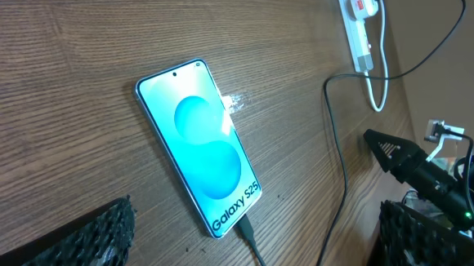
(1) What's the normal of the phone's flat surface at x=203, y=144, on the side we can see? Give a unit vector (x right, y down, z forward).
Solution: x=0.66, y=-0.10, z=-0.74
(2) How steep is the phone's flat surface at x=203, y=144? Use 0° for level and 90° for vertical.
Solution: 1 degree.
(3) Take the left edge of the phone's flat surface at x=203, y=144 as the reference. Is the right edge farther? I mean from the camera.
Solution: Yes.
